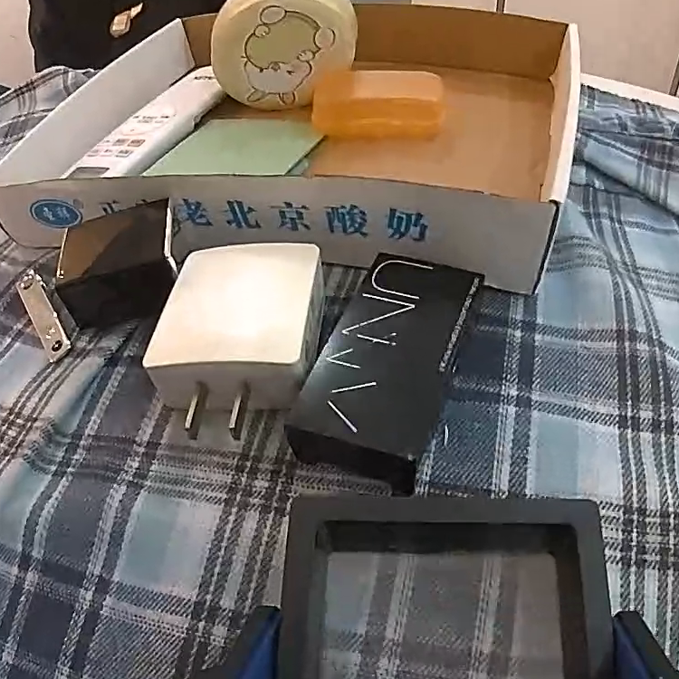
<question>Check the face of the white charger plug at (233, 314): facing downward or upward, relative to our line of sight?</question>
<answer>up</answer>
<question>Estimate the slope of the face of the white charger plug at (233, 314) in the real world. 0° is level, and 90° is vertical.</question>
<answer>0 degrees</answer>
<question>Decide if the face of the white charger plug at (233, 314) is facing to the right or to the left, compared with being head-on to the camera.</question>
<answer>left</answer>
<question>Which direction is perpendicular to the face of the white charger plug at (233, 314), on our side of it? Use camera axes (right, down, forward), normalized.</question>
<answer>[-0.09, -0.66, -0.75]</answer>
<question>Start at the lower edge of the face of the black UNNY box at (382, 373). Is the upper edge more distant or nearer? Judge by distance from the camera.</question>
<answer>more distant</answer>
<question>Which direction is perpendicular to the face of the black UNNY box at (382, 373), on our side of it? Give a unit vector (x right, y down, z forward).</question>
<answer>[-0.10, -0.66, -0.75]</answer>
